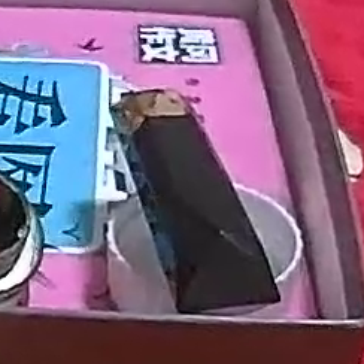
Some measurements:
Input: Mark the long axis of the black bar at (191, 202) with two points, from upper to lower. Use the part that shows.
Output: (141, 86) and (238, 320)
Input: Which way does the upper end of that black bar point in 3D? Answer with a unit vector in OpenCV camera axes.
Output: (-0.26, -0.61, 0.75)
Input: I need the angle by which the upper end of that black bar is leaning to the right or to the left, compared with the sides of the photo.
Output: to the left by 23°
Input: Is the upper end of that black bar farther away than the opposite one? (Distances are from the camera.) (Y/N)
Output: Y
